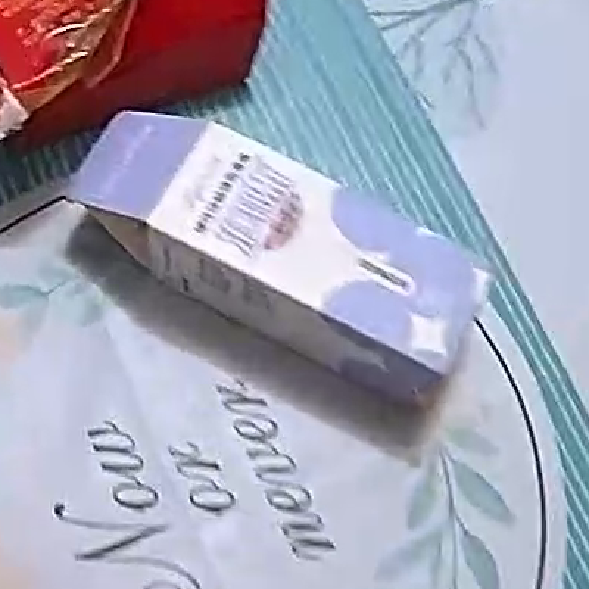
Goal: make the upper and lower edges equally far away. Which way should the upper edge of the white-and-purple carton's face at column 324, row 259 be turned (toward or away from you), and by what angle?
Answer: Turn it 24 deg toward me.
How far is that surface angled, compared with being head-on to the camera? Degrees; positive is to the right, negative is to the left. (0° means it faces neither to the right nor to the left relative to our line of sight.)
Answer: 8
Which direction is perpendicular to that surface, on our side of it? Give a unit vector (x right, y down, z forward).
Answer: (0.10, -0.36, -0.93)
